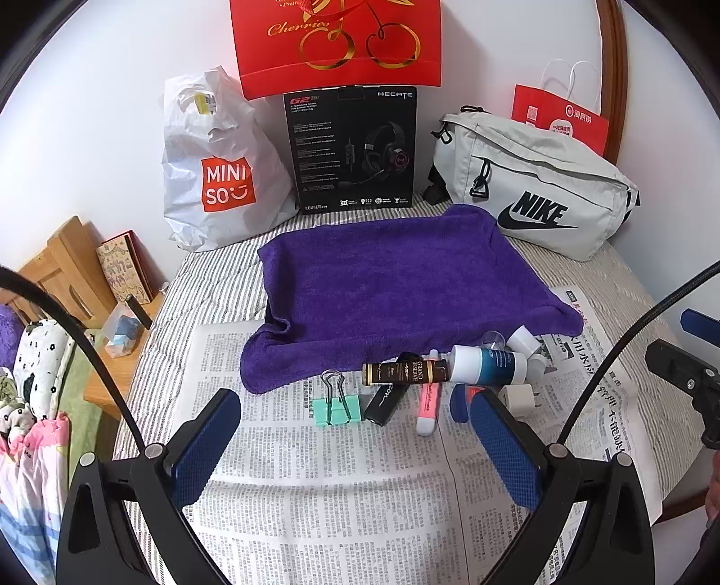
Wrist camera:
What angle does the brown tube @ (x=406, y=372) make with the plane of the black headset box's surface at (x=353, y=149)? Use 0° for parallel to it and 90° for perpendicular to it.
6°.
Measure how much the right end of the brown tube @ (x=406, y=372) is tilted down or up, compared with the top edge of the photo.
Up by 4°.
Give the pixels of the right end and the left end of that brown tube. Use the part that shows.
(x=449, y=369) and (x=362, y=375)
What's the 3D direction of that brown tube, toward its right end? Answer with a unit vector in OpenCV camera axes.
[0.99, -0.07, -0.08]
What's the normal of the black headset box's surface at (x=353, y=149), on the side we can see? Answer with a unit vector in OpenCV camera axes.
[0.09, 0.71, -0.70]
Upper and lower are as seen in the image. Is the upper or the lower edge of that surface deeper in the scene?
Lower.
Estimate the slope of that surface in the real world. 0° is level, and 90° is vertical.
89°.
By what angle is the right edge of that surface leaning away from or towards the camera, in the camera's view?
Away by 4°.
